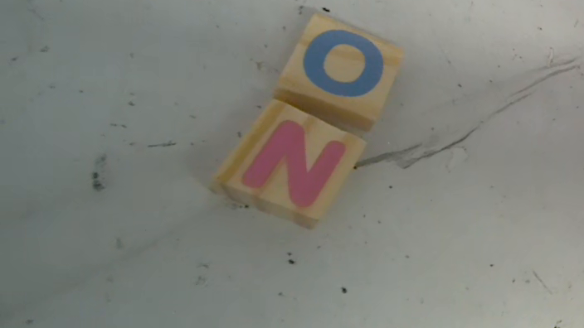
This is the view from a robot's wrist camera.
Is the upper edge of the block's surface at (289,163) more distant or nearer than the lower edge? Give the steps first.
Normal (right, down, forward): x=0.09, y=-0.27, z=-0.96
Result: More distant
